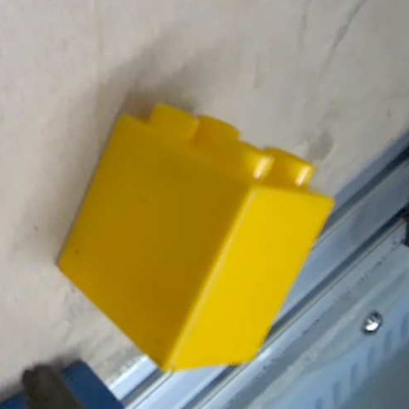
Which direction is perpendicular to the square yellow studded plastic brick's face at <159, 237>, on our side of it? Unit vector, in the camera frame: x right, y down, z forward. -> x=-0.36, y=-0.02, z=-0.93
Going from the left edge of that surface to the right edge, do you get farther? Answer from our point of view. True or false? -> false
